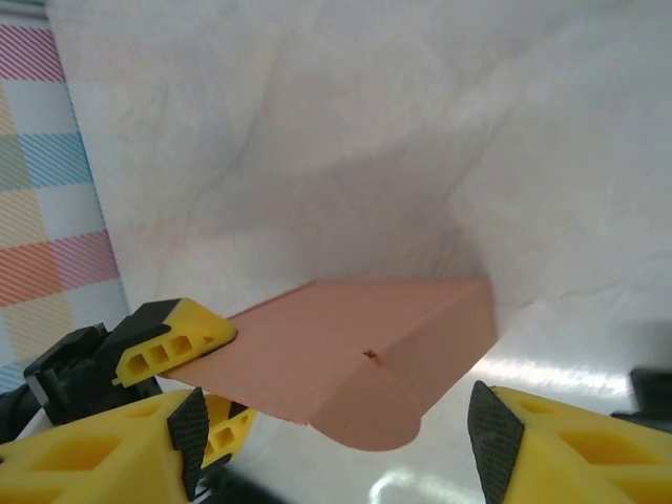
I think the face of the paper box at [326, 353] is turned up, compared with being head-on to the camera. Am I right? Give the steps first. Normal (right, down, forward): x=-0.26, y=-0.96, z=-0.14
Result: Yes.
